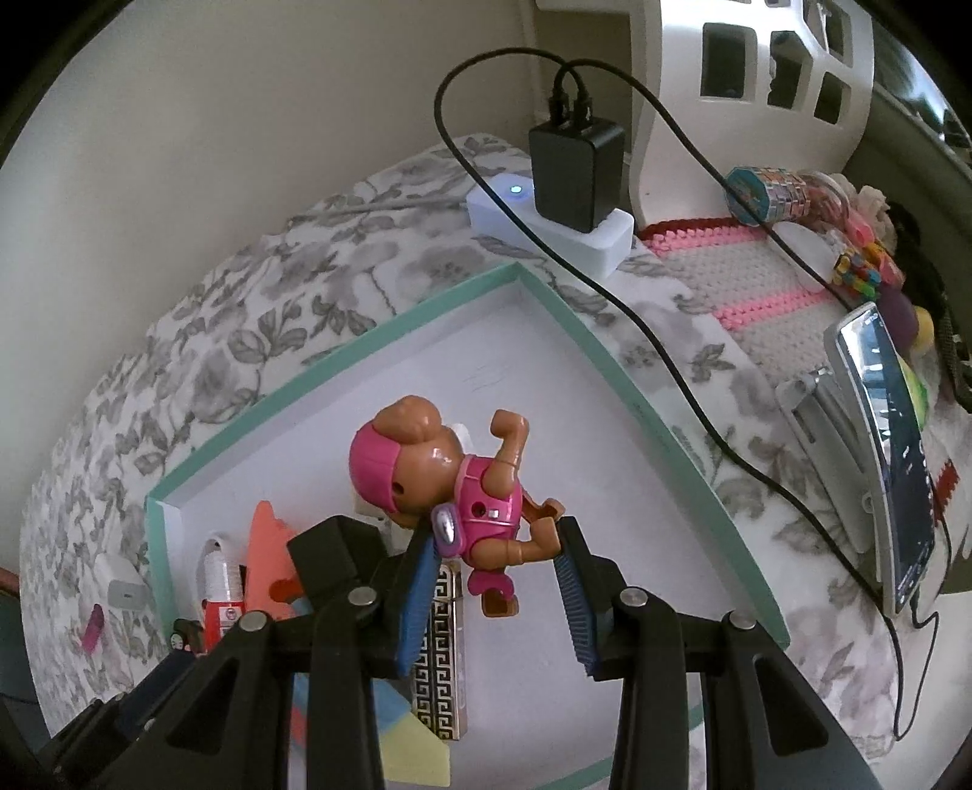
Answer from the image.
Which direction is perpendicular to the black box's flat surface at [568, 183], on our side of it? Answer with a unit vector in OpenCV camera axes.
x=-0.59, y=0.76, z=-0.27
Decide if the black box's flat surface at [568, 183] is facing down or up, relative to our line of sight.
down
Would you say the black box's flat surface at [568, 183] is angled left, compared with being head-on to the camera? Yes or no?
yes
